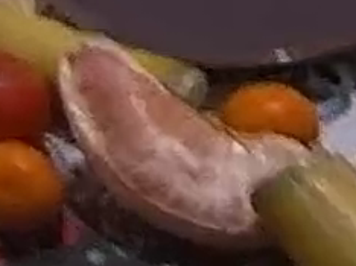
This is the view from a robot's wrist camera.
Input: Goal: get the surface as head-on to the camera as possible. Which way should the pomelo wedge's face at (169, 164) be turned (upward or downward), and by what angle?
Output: turn it 22 degrees down
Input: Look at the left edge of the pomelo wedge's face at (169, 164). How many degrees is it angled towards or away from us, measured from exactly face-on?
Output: 2 degrees away
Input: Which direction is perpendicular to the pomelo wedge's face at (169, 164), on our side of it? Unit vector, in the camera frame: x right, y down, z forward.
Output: [-0.03, -0.40, -0.92]
